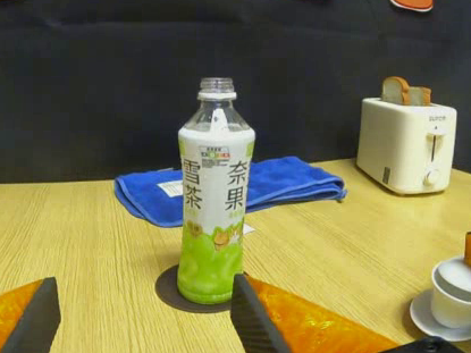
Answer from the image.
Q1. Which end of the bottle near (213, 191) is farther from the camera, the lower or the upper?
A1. lower

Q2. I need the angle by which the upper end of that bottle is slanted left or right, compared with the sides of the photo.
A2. 3° right

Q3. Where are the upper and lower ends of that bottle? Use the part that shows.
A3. (215, 77) and (205, 303)

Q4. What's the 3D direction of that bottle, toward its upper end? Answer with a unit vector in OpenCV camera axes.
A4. [0.04, -0.97, -0.26]

